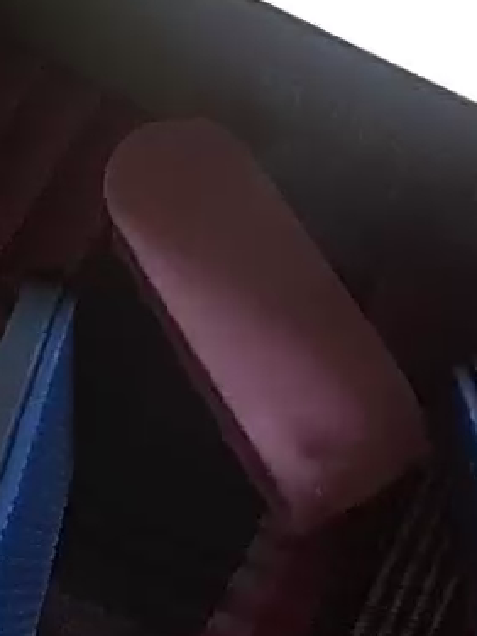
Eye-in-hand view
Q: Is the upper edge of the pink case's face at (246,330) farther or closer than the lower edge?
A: farther
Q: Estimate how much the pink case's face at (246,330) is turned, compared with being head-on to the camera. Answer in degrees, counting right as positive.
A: -2
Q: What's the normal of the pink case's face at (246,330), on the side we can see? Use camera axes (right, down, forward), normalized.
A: x=-0.04, y=-0.36, z=-0.93
